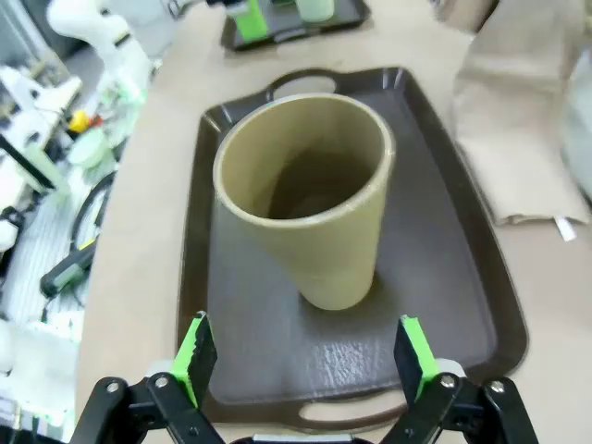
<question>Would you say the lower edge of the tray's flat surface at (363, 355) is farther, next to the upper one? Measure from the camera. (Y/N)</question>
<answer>N</answer>
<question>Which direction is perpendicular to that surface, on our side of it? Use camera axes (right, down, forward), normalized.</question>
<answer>x=-0.23, y=-0.51, z=-0.83</answer>
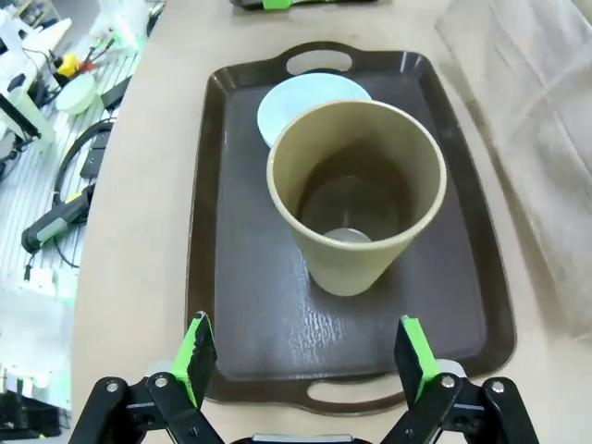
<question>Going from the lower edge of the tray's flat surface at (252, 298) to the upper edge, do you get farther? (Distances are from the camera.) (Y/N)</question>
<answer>Y</answer>
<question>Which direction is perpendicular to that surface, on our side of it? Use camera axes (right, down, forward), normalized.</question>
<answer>x=-0.12, y=-0.39, z=-0.91</answer>
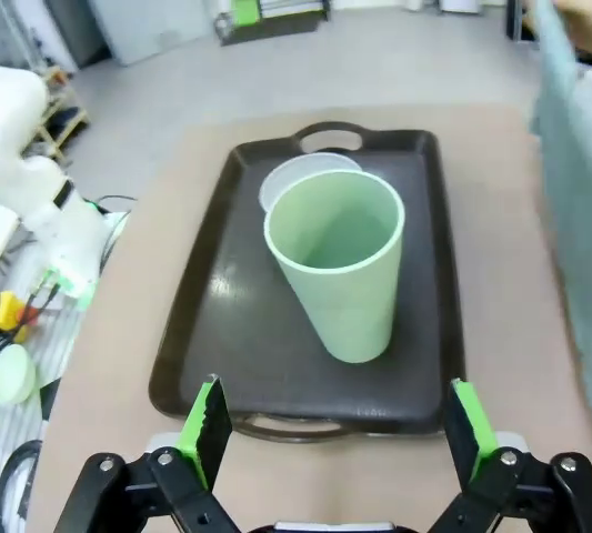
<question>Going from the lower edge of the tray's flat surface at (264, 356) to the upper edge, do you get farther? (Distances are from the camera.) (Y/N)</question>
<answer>Y</answer>
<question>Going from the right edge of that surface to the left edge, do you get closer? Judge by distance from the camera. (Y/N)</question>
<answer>N</answer>
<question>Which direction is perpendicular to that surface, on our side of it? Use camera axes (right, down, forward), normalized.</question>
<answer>x=-0.23, y=-0.59, z=-0.78</answer>
